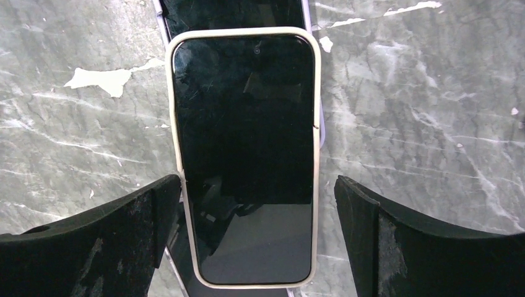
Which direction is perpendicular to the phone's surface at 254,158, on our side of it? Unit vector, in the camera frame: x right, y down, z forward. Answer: (-0.03, 0.29, -0.96)
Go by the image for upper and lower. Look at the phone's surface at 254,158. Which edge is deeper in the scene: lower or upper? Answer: Lower
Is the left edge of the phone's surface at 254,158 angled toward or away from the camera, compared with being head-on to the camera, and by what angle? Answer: 3 degrees away
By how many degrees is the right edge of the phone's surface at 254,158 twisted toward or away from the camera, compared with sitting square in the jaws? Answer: 0 degrees
